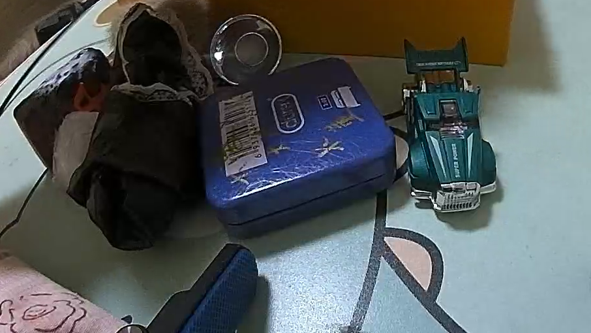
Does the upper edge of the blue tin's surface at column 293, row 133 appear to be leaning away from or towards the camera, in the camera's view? away
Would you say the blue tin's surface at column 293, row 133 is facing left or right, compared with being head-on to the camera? left
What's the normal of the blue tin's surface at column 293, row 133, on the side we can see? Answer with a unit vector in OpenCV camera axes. x=-0.22, y=-0.66, z=-0.72
